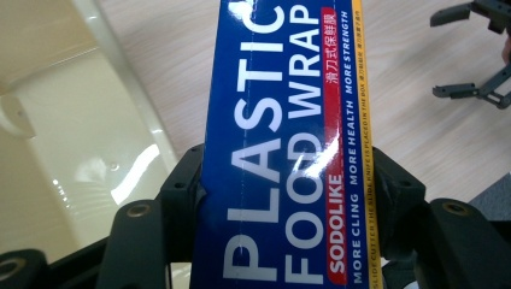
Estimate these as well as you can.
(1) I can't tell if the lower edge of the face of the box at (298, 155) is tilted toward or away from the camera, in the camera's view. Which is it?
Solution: toward the camera
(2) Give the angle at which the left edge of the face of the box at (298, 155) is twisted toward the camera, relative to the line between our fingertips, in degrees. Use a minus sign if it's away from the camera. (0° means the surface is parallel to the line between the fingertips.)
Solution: 0
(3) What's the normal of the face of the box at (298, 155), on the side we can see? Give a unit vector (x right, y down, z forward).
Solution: x=0.00, y=-0.27, z=-0.96
